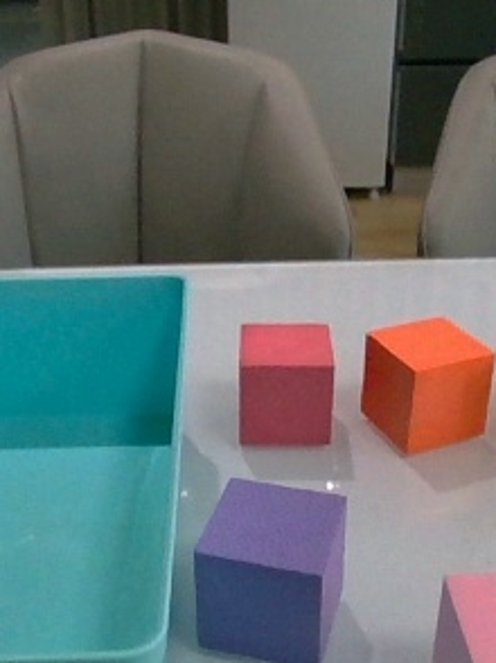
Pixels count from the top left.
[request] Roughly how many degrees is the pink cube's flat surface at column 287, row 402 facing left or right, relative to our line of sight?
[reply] right by 3°
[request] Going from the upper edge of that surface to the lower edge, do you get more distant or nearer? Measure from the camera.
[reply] more distant
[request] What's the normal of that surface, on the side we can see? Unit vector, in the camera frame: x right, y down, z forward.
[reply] [0.01, 0.46, -0.89]
